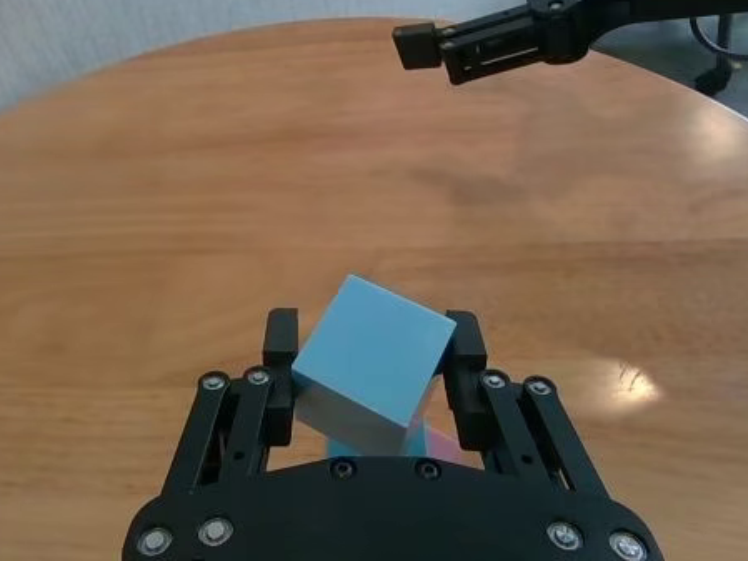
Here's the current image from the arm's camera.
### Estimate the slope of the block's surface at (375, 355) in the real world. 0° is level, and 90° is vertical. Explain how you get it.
Normal (right, down, forward): (0.08, -0.58, -0.81)
Up: (-0.08, -0.61, -0.78)
Result: 10°

